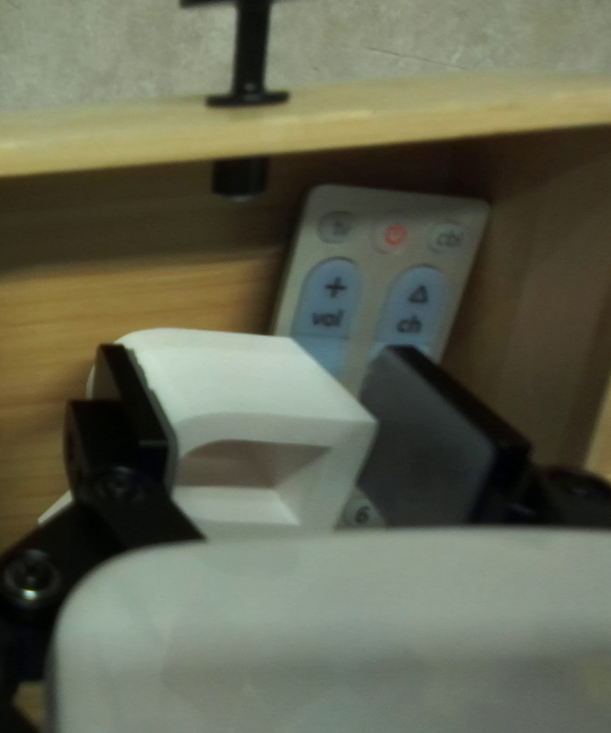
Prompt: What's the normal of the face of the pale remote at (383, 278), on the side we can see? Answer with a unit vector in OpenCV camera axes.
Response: (0.41, 0.33, -0.85)

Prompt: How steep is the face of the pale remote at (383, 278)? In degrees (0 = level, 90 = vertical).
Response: 8°.

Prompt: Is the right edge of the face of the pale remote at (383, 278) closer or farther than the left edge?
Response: Farther.

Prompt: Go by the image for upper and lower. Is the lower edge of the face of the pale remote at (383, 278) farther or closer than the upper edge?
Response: Farther.

